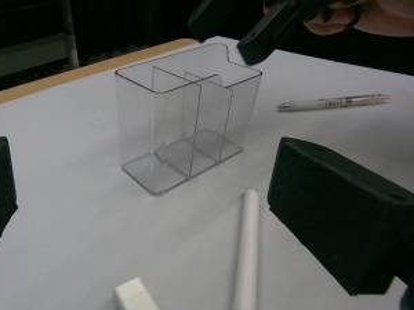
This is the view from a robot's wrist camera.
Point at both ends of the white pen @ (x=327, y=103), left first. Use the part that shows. (x=276, y=108) and (x=388, y=98)
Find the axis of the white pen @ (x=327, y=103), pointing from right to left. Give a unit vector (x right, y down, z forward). x=-0.95, y=0.08, z=-0.30
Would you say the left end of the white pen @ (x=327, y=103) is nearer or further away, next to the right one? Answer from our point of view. Nearer
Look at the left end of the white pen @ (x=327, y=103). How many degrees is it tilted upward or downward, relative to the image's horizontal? Downward by 5 degrees
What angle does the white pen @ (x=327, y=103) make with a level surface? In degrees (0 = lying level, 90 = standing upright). 1 degree
